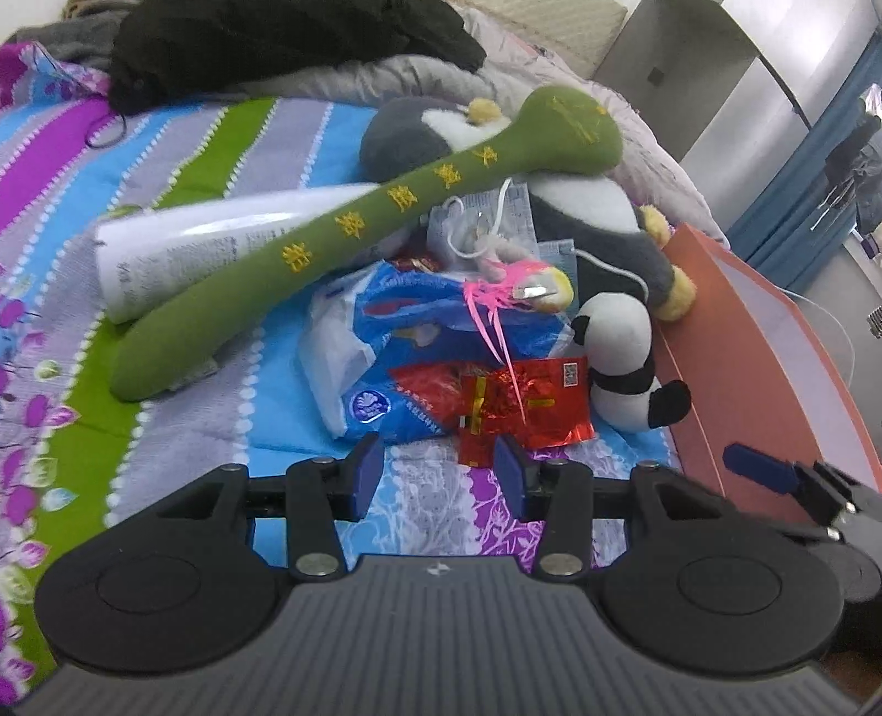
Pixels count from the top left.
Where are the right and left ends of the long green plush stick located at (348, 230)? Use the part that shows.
(610, 111) and (112, 392)
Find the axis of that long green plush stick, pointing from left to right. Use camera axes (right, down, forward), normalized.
[0.73, -0.57, 0.38]
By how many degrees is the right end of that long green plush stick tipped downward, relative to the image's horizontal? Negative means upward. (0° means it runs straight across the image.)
-29
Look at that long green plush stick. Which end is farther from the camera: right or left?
the right end
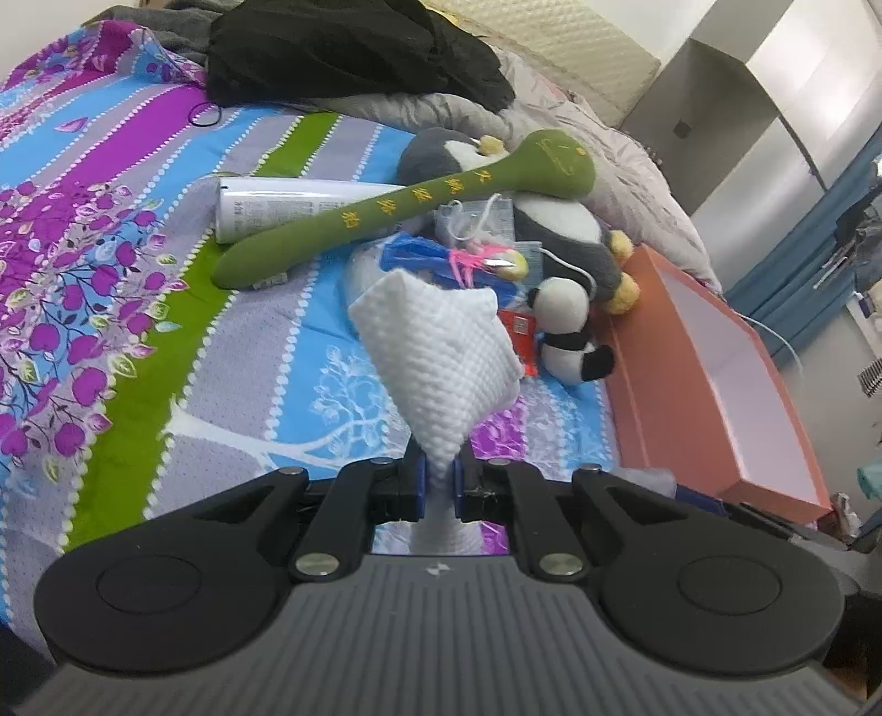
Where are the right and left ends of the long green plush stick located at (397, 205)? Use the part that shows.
(590, 154) and (212, 278)
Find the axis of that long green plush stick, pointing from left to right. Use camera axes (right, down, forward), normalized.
[0.81, -0.44, 0.39]
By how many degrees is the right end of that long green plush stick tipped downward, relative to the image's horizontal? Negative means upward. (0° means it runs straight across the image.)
-18
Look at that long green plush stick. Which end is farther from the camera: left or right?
the right end
